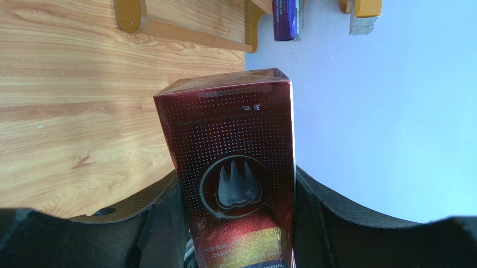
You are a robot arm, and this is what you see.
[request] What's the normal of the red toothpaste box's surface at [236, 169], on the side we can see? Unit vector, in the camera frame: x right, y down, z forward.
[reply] x=0.03, y=0.37, z=-0.93
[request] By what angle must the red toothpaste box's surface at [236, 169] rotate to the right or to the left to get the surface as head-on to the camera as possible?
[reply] Turn it to the left by 1 degree.
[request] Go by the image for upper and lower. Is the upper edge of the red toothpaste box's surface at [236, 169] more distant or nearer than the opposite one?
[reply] Nearer.
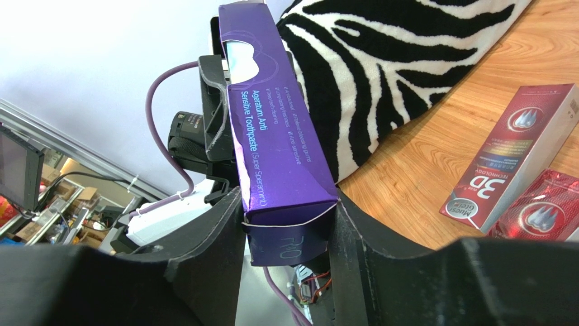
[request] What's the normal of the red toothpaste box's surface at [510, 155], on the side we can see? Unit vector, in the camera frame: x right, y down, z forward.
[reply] x=-0.75, y=-0.53, z=-0.39
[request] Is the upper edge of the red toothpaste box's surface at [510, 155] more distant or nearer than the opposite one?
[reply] More distant.
